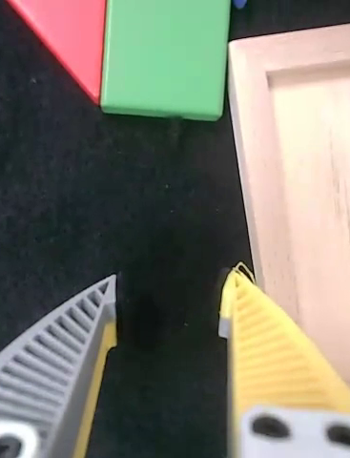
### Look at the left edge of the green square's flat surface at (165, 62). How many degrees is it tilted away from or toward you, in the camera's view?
6° toward.

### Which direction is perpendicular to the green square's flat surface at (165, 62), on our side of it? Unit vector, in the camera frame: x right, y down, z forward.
(0.13, 0.09, -0.99)

